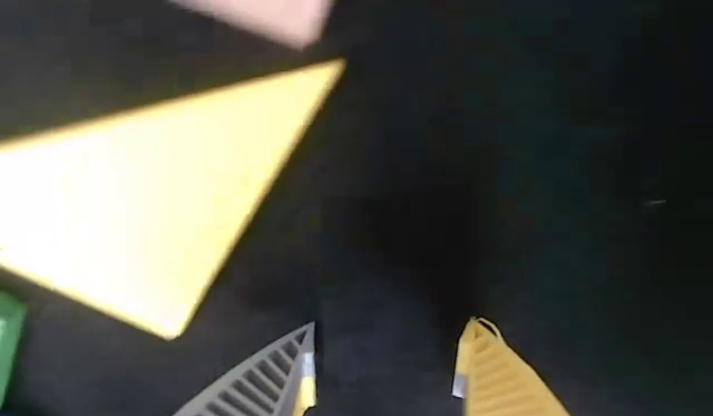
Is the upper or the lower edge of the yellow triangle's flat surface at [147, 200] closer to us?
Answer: upper
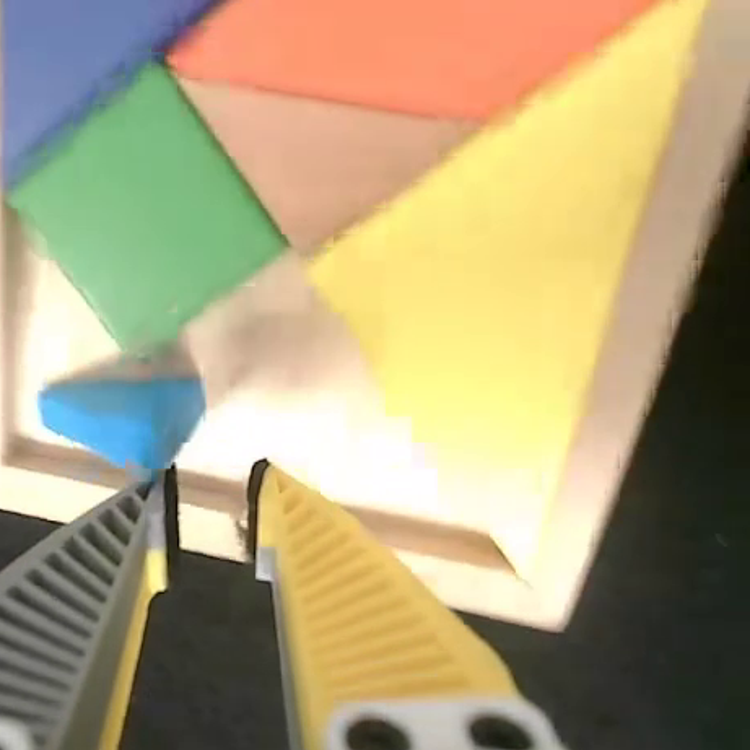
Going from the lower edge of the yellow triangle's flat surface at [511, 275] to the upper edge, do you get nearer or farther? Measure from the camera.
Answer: nearer
